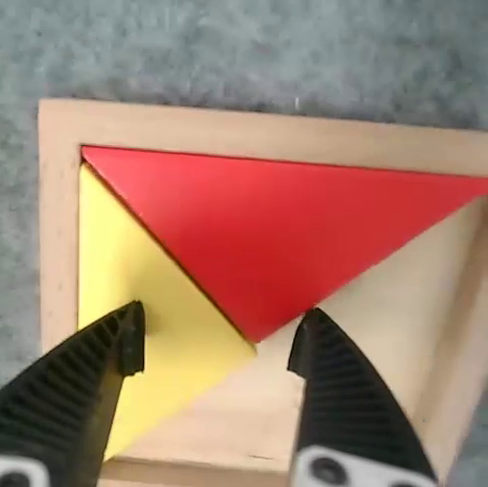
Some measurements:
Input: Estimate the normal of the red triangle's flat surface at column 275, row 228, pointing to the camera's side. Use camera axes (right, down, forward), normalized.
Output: (0.08, 0.34, -0.94)
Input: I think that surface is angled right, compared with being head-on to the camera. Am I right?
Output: yes
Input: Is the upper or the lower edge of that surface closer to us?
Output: the upper edge
